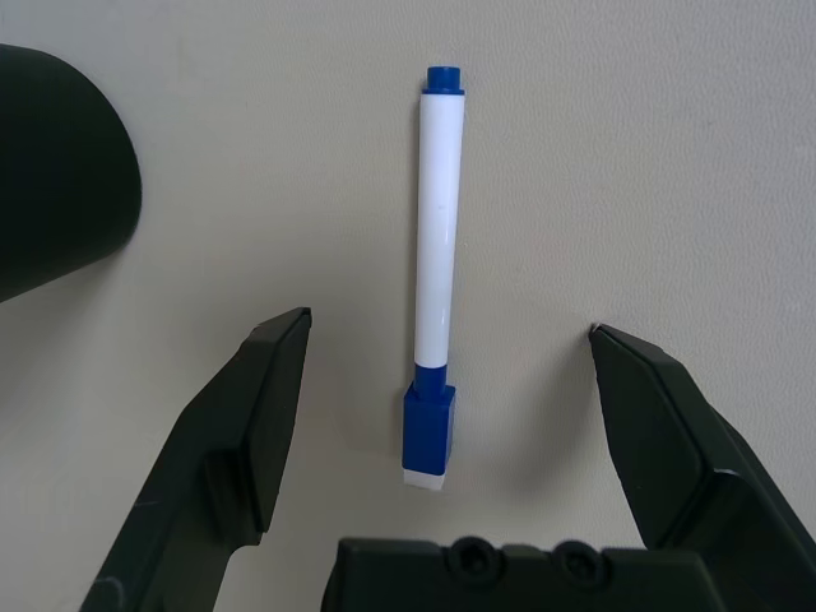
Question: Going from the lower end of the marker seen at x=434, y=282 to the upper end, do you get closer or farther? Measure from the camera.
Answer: Closer.

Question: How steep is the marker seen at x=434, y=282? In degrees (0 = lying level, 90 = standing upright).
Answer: 1 degree.

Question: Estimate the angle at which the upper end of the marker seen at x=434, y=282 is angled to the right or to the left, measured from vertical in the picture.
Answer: Right by 2 degrees.

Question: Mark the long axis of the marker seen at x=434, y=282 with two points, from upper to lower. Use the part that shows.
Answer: x=443, y=66 and x=425, y=488

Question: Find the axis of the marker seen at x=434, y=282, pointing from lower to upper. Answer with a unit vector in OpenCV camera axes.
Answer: x=0.02, y=-0.94, z=-0.35

